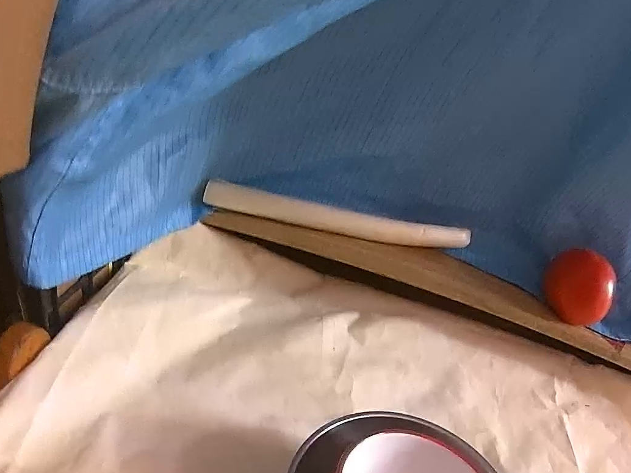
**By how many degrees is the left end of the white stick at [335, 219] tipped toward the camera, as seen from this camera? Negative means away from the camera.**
12

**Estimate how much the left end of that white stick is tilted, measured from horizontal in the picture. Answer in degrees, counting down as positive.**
-11

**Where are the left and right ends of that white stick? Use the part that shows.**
[203, 197] and [466, 250]

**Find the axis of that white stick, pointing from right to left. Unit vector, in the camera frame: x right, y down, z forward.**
(-0.97, -0.19, -0.15)

